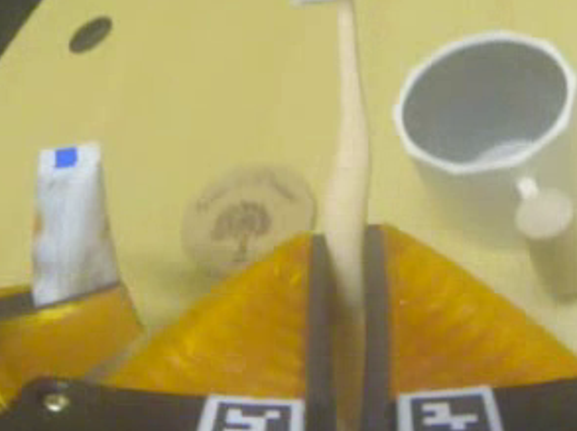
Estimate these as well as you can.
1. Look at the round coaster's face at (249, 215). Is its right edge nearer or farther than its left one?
nearer
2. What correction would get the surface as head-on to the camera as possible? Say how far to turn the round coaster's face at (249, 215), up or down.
turn it 30 degrees down
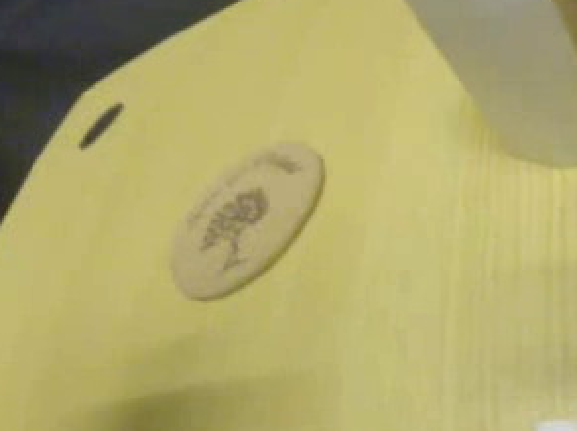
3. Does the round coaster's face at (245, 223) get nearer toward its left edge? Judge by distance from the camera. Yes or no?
no
